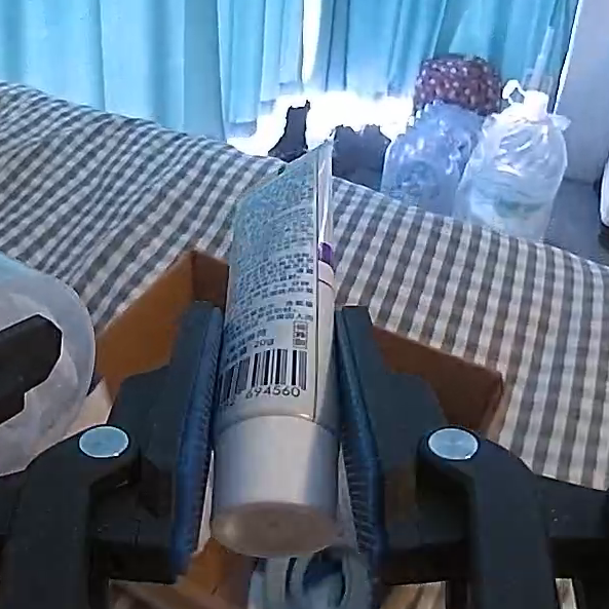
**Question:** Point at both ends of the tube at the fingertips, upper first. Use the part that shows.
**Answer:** (294,141) and (266,558)

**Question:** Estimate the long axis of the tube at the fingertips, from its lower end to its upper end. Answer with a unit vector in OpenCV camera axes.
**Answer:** (0.02, -0.75, 0.66)

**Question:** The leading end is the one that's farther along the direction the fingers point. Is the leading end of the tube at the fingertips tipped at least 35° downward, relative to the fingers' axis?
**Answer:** No

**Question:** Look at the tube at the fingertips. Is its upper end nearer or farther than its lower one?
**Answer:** Farther

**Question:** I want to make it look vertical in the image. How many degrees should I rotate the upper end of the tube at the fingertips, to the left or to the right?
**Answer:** Turn it left by 4°

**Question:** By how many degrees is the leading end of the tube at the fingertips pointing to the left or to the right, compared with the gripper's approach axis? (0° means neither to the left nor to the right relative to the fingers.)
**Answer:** Right by 4°

